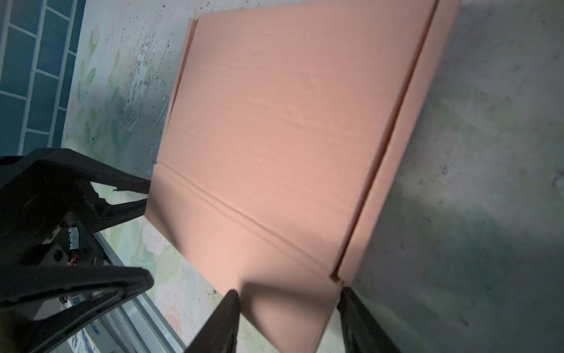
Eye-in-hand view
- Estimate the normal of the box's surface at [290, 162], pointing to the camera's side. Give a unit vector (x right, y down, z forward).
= (-0.52, -0.12, -0.85)
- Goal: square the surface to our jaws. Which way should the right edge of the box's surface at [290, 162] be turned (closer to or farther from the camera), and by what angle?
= turn it 31 deg farther from the camera
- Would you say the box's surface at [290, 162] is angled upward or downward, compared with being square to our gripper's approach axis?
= up
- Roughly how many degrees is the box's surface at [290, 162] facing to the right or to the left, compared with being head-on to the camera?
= 29 deg left
